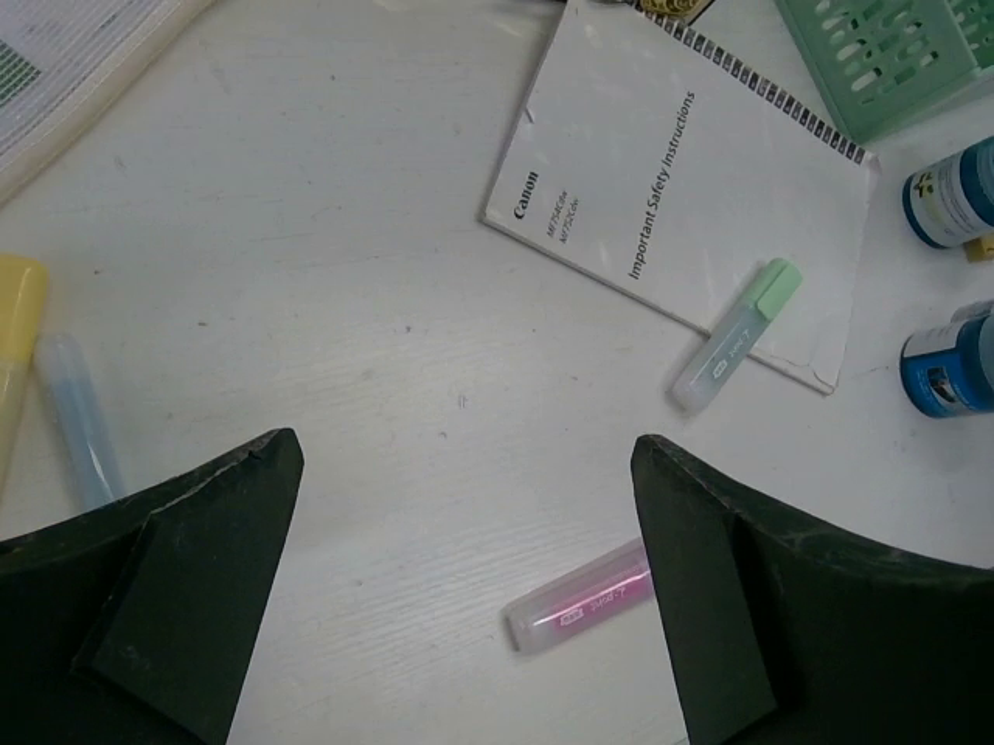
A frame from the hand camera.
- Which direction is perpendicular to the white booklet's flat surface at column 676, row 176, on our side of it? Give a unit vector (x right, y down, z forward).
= (0.35, -0.10, -0.93)
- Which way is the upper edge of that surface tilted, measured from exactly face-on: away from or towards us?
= away from us
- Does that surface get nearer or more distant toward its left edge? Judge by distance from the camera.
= nearer
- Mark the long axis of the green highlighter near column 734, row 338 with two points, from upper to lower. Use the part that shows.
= column 791, row 263 and column 681, row 407
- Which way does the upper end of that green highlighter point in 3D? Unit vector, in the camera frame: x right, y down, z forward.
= (0.64, -0.71, 0.28)
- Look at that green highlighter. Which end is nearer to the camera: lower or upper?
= the lower end
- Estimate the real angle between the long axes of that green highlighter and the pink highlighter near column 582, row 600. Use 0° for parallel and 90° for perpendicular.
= 28 degrees
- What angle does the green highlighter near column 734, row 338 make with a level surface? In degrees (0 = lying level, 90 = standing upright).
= 6 degrees
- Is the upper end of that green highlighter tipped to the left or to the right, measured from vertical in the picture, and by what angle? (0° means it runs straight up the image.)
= to the right by 37 degrees
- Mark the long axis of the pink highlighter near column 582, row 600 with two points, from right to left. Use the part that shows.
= column 654, row 564 and column 509, row 635
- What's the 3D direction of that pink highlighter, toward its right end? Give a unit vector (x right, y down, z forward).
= (0.89, -0.30, 0.33)
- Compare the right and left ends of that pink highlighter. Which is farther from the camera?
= the right end
